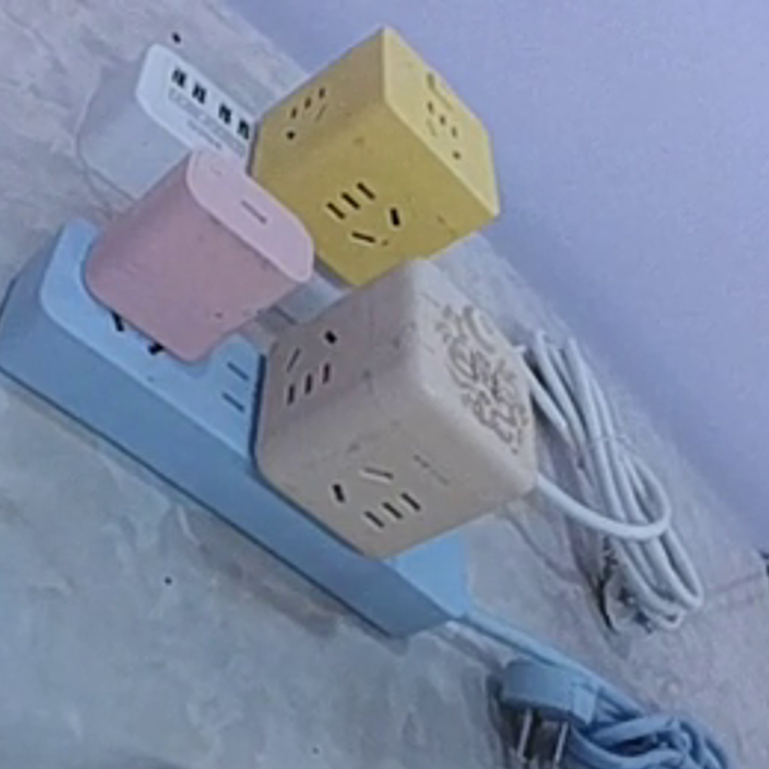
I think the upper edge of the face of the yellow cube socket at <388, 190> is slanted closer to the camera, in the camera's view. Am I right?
Yes.
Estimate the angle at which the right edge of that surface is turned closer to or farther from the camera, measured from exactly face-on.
0°.
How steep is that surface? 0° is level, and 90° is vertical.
90°.
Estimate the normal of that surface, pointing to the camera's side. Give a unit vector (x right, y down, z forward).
(-0.01, 0.69, -0.72)
